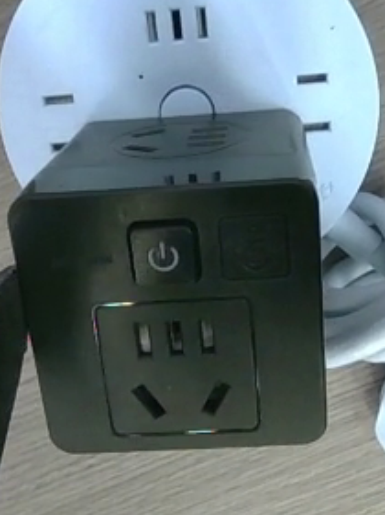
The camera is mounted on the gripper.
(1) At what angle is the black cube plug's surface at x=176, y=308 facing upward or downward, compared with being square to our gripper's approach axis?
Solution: Upward by 31 deg
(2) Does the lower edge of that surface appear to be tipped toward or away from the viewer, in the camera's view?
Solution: Away from the viewer
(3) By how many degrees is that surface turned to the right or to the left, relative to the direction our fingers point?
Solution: To the left by 3 deg
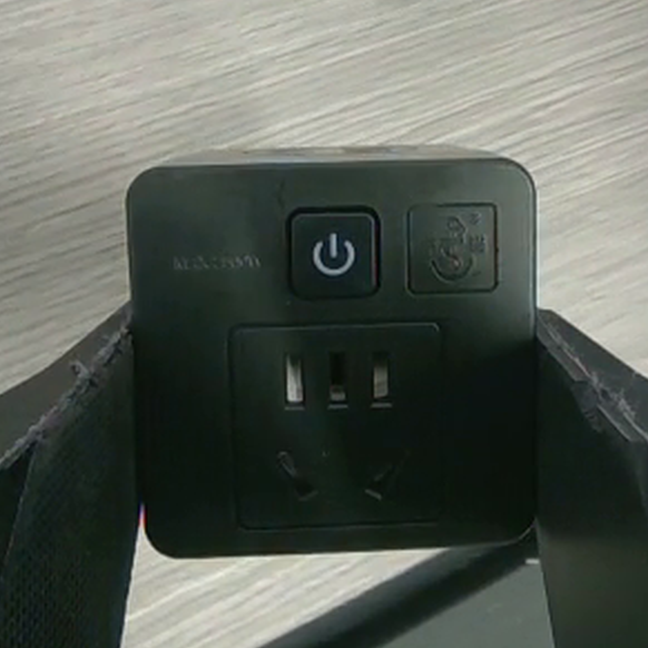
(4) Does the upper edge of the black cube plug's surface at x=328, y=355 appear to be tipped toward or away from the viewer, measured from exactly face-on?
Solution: Toward the viewer
